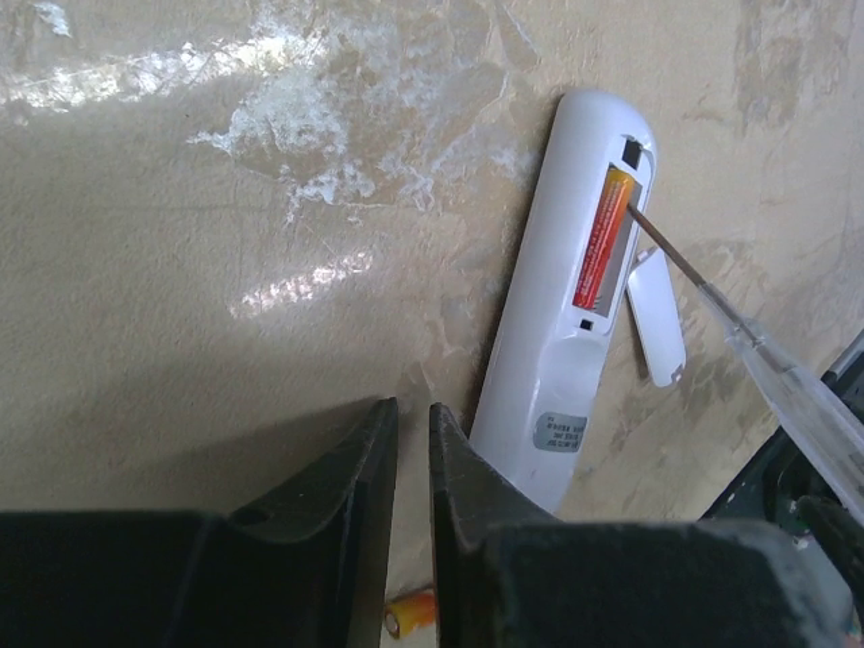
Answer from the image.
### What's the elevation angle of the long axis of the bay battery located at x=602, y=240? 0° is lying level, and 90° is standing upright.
0 degrees

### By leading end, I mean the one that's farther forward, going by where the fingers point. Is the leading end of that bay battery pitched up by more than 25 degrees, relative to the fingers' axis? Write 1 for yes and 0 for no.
1

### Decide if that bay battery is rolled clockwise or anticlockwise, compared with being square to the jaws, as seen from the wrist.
Clockwise

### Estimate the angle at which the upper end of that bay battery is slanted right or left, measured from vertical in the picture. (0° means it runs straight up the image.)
17 degrees right

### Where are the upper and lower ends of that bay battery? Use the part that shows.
x=623, y=170 and x=581, y=307

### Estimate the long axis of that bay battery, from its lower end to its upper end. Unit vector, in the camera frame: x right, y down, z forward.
x=0.29, y=-0.96, z=-0.03

